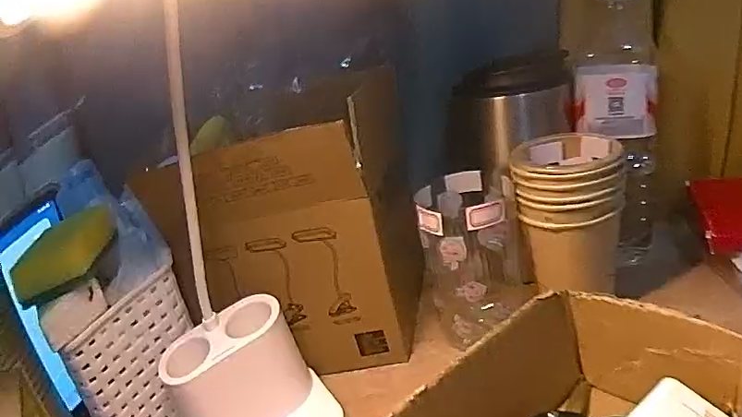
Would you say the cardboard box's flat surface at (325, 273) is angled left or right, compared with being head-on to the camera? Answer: Left.
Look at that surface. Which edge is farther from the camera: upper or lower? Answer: Lower.
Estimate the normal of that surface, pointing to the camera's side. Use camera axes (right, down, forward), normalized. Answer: x=-0.19, y=0.39, z=-0.90
